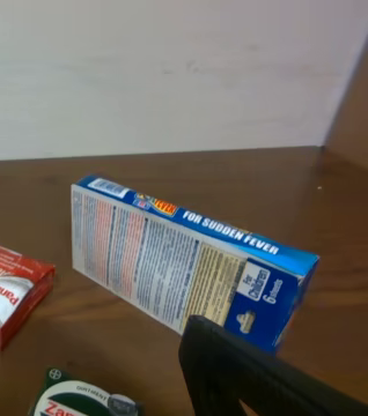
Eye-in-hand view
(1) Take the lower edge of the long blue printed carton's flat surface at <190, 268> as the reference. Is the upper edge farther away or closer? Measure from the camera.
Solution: Closer
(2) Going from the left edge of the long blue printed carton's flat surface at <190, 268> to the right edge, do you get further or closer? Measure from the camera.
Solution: Closer
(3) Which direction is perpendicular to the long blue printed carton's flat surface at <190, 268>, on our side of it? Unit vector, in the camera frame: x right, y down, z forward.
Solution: [-0.47, 0.42, -0.78]
